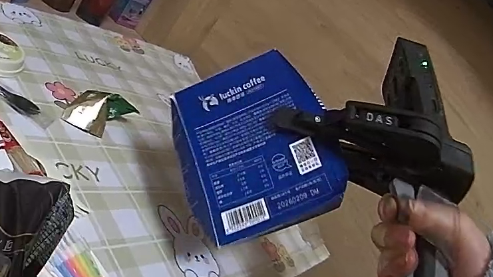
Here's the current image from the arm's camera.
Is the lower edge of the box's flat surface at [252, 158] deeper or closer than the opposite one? closer
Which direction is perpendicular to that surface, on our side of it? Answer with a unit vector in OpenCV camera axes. (-0.13, -0.44, -0.89)
